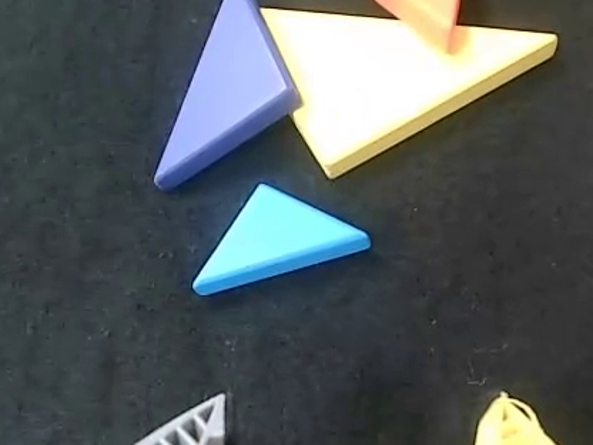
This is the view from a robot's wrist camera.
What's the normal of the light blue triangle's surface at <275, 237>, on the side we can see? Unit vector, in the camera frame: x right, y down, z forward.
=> (-0.20, -0.41, -0.89)
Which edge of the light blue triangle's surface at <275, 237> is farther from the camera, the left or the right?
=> left
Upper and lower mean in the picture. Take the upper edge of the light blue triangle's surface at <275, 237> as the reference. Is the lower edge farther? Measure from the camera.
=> no
